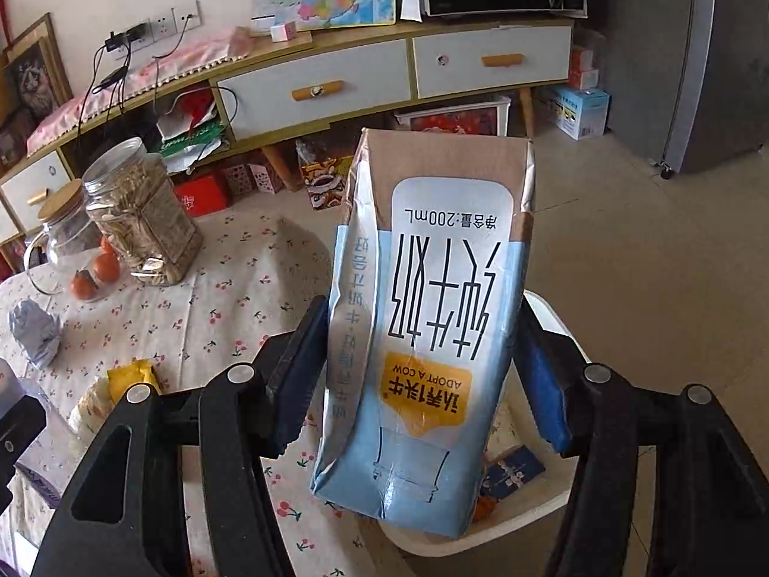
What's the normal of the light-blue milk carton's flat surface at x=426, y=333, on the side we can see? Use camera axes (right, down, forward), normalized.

(-0.31, -0.05, -0.95)

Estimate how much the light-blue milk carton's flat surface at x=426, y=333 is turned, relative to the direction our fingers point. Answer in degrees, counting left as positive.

14

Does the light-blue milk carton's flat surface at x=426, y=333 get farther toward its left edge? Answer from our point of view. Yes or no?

Yes

